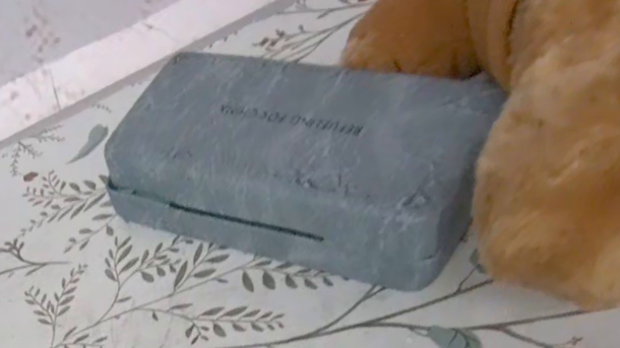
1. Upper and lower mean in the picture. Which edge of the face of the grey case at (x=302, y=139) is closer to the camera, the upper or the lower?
The lower edge
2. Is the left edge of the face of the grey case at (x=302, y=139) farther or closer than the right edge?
Farther
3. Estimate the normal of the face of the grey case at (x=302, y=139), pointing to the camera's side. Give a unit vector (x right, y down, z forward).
x=-0.14, y=-0.77, z=-0.62
